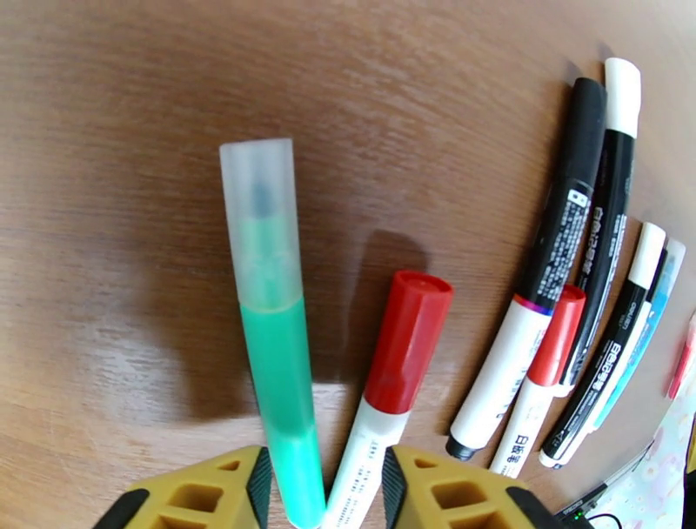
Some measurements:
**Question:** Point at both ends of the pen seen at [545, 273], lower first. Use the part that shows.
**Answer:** [454, 457] and [591, 79]

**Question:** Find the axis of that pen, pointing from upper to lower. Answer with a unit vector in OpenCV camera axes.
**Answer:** (-0.29, 0.93, 0.22)

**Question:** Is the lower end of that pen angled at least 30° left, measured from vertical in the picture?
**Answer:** no

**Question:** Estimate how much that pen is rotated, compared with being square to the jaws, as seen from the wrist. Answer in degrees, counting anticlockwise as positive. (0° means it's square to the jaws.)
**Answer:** -16

